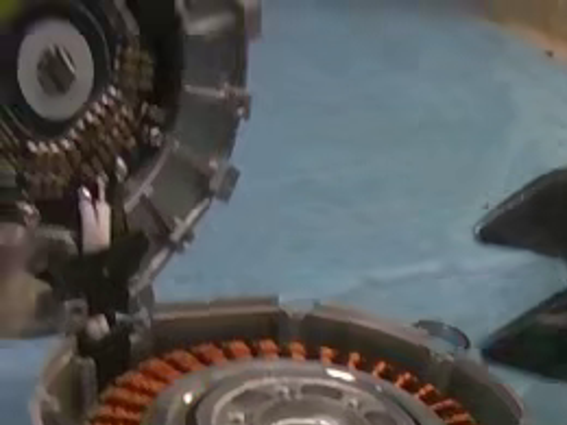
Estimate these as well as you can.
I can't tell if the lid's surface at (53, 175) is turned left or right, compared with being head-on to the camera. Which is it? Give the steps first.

Normal (right, down, forward): [0.72, 0.26, -0.64]
Result: Right.

